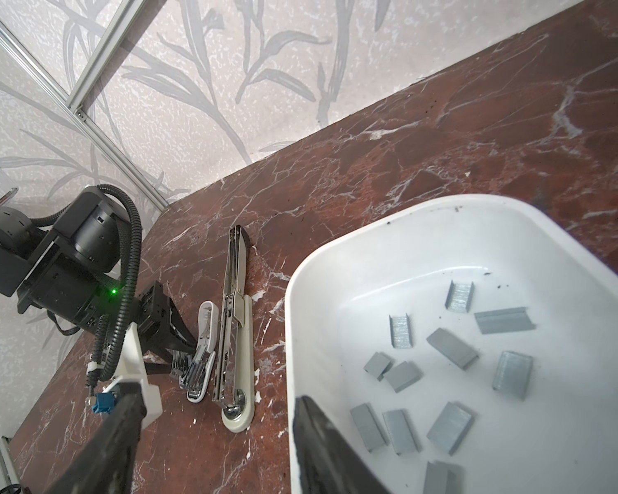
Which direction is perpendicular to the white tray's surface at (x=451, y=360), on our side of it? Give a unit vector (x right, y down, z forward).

[-0.44, -0.64, -0.63]

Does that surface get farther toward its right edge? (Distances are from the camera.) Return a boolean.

False

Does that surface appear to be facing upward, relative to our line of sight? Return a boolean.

True

